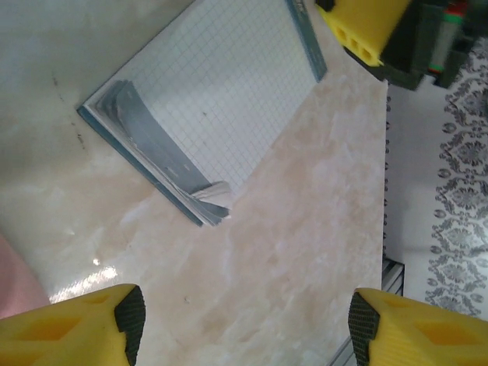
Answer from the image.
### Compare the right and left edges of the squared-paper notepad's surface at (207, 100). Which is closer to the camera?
the left edge

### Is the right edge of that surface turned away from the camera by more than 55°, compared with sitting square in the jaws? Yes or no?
no

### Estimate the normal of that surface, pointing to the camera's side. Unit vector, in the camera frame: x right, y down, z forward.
(0.68, 0.18, -0.71)

